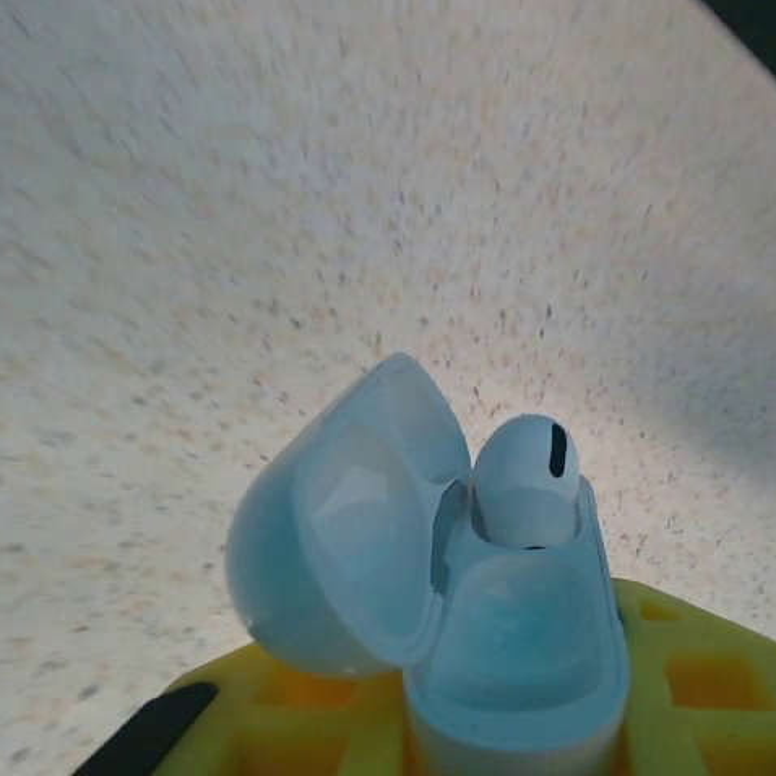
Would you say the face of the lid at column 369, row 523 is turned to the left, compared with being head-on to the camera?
No.
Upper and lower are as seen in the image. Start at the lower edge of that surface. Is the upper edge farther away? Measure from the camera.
Yes.
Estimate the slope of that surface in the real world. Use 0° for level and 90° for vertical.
39°.
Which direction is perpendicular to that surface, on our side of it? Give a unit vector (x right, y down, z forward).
[0.79, -0.44, -0.42]
